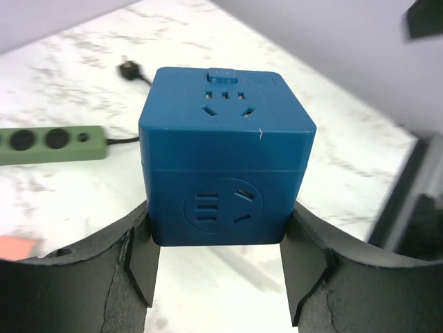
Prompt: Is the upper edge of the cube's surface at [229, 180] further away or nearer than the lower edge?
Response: Nearer.

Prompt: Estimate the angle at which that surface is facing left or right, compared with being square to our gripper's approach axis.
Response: 5 degrees right.

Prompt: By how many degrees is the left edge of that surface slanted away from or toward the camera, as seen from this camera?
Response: 7 degrees toward.

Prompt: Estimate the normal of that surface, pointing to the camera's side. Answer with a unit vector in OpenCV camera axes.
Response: x=0.08, y=0.59, z=-0.81

